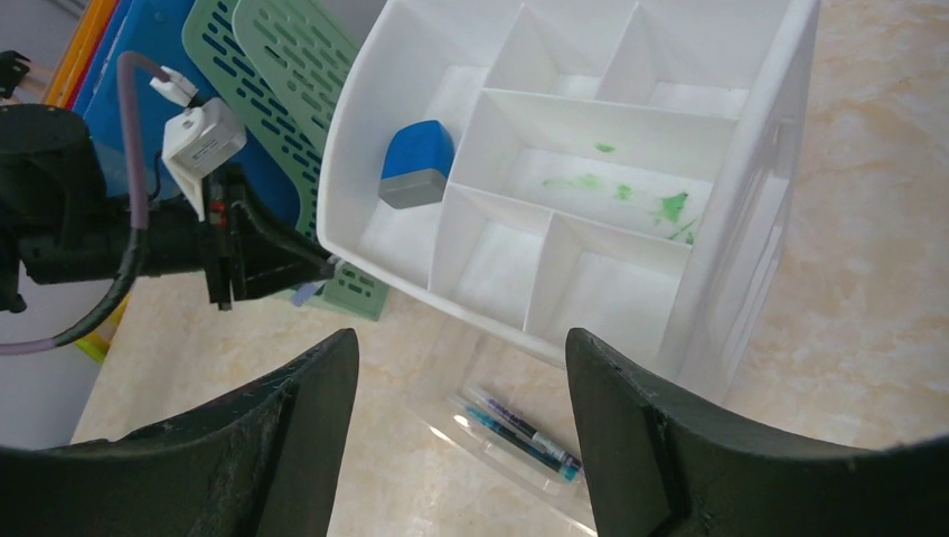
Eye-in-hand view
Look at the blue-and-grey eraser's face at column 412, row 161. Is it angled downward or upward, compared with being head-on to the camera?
up
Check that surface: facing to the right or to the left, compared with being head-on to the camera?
left
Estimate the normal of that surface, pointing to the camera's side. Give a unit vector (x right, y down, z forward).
x=-0.46, y=-0.34, z=-0.82
